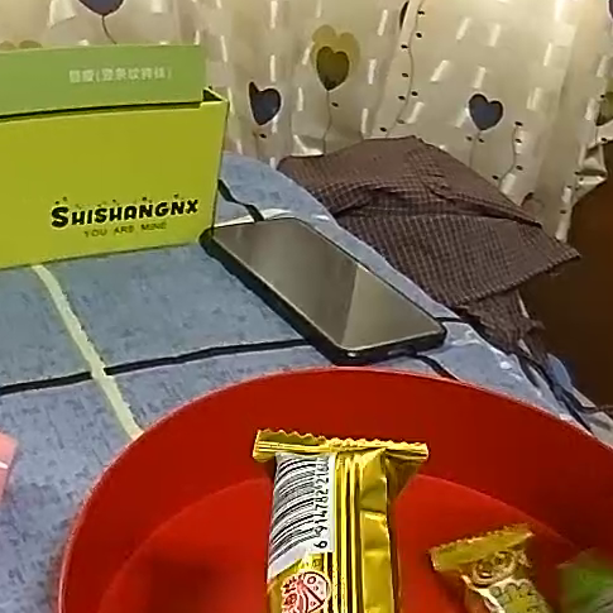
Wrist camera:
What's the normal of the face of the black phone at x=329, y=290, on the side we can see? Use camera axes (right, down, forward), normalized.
(0.13, -0.87, -0.48)
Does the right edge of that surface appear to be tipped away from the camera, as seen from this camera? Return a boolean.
true
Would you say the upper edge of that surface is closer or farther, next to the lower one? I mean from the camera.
farther
